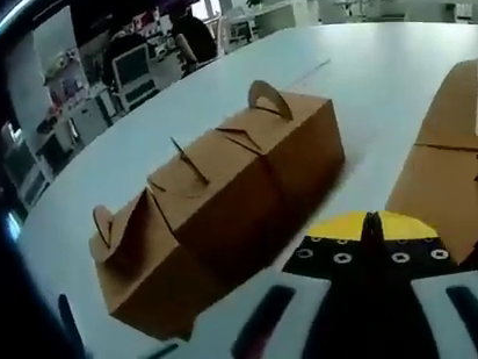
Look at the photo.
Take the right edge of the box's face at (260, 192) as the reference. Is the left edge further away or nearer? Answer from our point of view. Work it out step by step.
Normal (right, down, forward): [0.51, 0.34, -0.79]
Result: nearer
